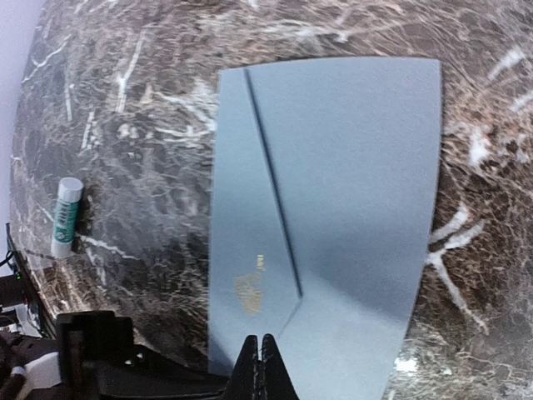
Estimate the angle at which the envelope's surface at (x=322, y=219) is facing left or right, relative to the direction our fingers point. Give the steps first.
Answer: Normal (right, down, forward): x=-0.49, y=0.05, z=-0.87
Fingers: x=-0.02, y=-0.43, z=0.90
Result: 32° left
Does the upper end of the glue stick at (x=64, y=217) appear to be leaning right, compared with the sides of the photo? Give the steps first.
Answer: Ends: upper (x=71, y=177); lower (x=60, y=258)
Result: Yep
